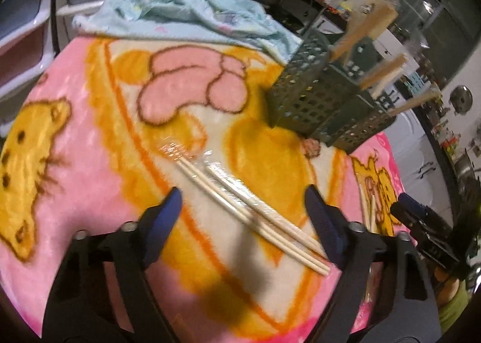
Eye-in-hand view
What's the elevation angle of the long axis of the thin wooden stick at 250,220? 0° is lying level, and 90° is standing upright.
1 degree
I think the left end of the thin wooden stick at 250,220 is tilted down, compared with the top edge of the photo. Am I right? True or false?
false
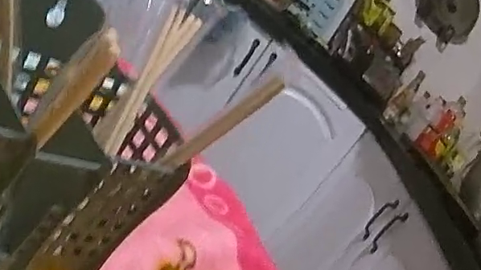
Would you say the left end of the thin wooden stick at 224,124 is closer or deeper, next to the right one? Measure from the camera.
deeper
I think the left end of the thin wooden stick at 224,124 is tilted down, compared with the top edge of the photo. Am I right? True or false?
true
